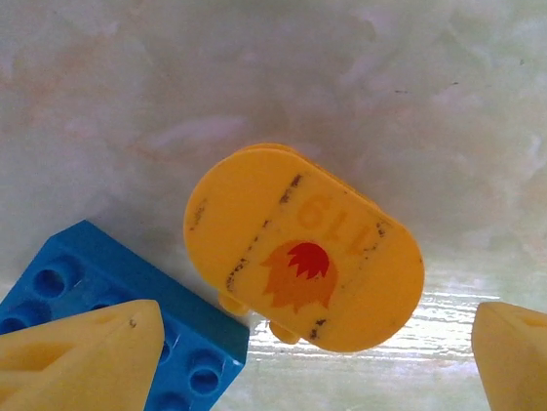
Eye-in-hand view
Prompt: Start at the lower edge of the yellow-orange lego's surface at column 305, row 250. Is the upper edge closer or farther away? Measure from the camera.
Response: Closer.

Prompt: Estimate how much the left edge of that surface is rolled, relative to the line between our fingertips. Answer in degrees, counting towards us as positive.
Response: 6

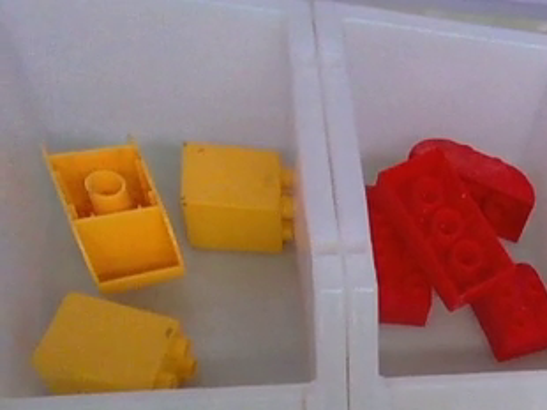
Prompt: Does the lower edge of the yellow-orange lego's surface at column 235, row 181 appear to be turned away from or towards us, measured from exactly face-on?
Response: Towards.

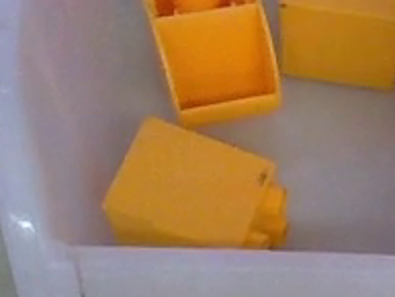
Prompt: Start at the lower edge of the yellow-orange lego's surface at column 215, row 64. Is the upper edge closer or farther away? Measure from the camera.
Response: Closer.

